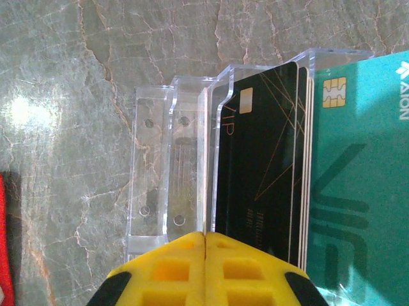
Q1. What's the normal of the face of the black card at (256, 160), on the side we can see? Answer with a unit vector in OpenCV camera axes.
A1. [-0.84, -0.06, -0.53]

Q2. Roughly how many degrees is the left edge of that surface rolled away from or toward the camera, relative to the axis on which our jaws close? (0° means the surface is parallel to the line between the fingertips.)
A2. away from the camera by 57 degrees

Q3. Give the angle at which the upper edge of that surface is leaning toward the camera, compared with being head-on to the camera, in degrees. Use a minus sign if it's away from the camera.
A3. -4

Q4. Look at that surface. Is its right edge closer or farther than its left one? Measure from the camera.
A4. closer

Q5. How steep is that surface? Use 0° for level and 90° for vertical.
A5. 62 degrees

